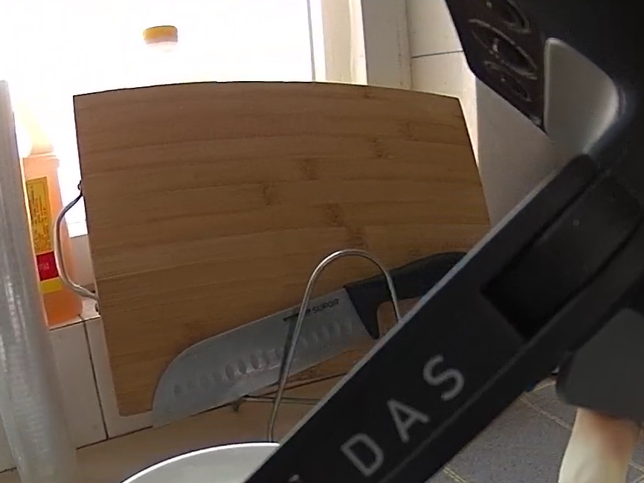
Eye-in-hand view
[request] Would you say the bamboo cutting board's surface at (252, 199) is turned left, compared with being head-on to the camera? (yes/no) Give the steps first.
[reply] Normal (right, down, forward): [0.40, -0.25, -0.88]
Result: No
